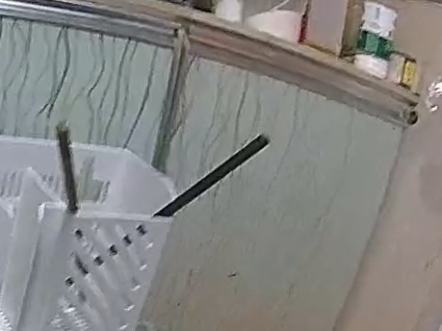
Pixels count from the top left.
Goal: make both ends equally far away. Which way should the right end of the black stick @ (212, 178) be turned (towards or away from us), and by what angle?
turn it away from us by 15 degrees

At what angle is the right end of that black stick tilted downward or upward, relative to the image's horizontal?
upward by 36 degrees

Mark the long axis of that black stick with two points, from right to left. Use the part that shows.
(267, 137) and (156, 219)

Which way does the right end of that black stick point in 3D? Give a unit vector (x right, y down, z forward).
[0.79, -0.57, -0.23]

